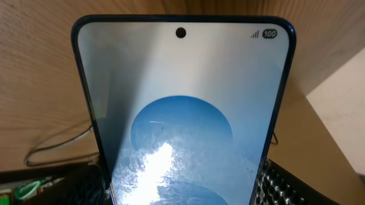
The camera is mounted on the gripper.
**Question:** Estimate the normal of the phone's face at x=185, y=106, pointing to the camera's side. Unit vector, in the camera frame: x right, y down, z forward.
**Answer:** x=-0.03, y=0.40, z=-0.92

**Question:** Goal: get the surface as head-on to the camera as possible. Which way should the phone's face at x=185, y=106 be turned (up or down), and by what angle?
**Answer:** Turn it up by 25°

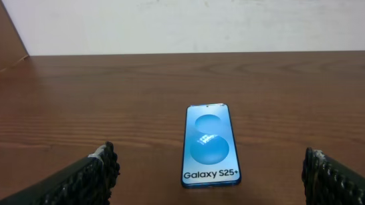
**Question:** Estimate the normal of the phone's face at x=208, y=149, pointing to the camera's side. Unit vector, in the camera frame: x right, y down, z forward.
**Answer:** x=-0.11, y=-0.80, z=-0.58

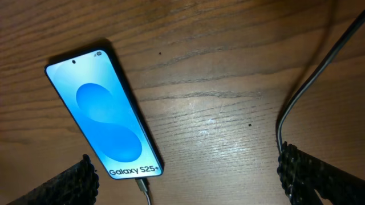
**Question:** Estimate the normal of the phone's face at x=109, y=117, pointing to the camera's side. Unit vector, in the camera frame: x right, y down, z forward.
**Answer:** x=-0.12, y=0.46, z=-0.88

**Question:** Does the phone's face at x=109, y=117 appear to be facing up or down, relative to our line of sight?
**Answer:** Down

